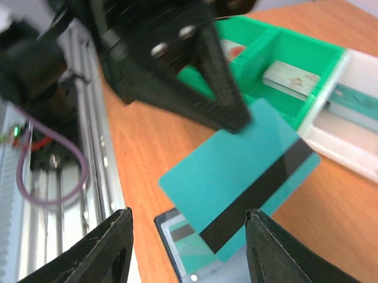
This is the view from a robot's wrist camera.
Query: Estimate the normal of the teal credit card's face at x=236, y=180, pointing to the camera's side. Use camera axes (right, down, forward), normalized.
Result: x=0.15, y=-0.29, z=-0.94
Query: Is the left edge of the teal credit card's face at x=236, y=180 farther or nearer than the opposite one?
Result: nearer
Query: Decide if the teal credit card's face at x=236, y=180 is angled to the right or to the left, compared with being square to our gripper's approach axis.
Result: right
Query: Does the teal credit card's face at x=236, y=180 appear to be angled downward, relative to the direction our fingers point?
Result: no
